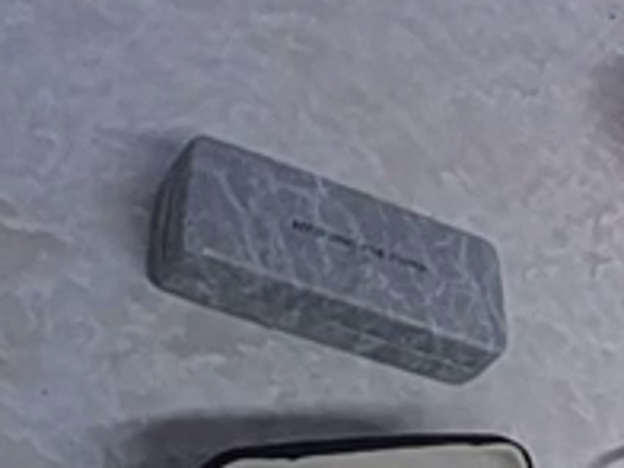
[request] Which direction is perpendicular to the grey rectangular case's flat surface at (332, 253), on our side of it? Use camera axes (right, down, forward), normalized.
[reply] (0.48, -0.54, -0.69)
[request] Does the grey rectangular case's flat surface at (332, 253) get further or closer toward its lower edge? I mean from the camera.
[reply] Closer
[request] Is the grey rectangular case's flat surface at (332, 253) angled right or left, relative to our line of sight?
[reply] Right
